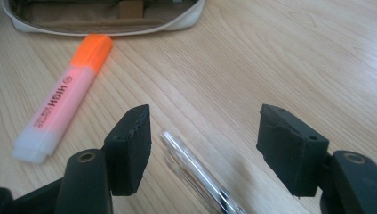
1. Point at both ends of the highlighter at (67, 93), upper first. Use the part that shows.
(105, 34) and (23, 160)
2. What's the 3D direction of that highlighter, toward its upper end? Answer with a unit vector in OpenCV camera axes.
(0.22, -0.85, 0.49)
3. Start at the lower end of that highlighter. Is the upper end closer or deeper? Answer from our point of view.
Deeper
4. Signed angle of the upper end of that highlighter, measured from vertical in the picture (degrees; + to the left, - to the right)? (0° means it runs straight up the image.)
-33
